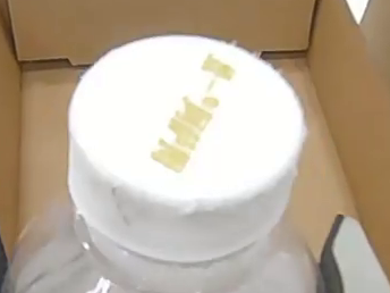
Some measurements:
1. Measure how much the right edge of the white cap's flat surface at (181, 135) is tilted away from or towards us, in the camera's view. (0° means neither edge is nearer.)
7° away
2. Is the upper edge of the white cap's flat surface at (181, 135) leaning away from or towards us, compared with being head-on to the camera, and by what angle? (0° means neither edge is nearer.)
40° away
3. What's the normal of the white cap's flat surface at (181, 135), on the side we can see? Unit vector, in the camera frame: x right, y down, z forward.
(0.11, -0.63, -0.77)
